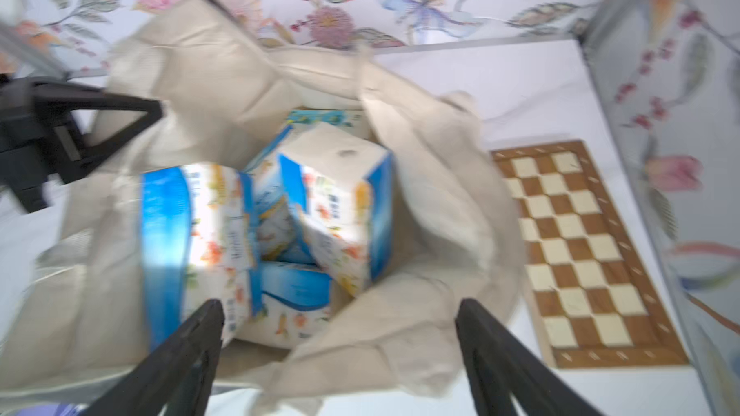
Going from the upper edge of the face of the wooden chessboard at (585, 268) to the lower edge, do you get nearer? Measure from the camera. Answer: yes
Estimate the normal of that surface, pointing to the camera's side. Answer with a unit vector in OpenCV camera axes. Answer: (-0.07, -0.28, -0.96)
